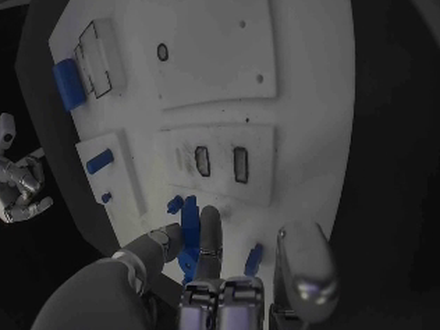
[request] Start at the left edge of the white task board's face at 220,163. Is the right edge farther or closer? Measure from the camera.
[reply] closer
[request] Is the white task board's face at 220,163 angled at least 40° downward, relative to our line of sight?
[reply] nope
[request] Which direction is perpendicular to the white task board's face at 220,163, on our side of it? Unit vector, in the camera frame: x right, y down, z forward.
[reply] [-0.48, 0.34, -0.81]
